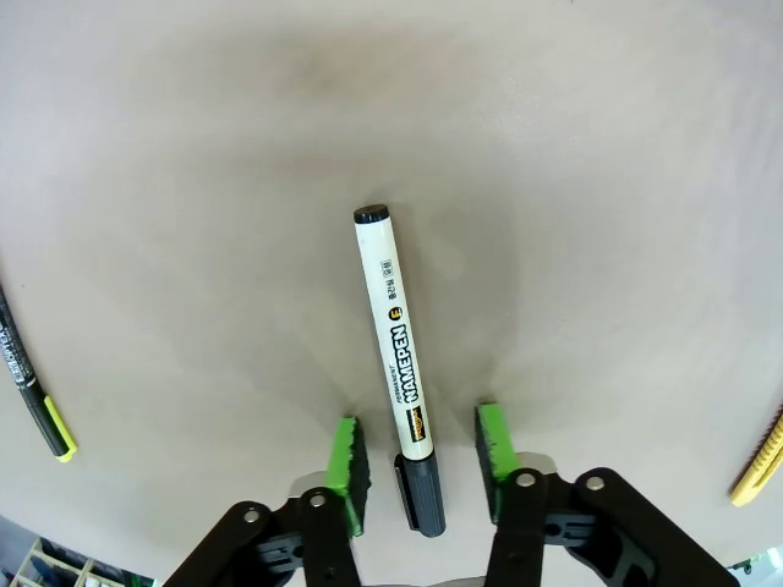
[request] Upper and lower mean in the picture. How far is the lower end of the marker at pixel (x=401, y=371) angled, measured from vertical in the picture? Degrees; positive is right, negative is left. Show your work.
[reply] Ends: lower (x=430, y=537); upper (x=372, y=205)
Result: 10
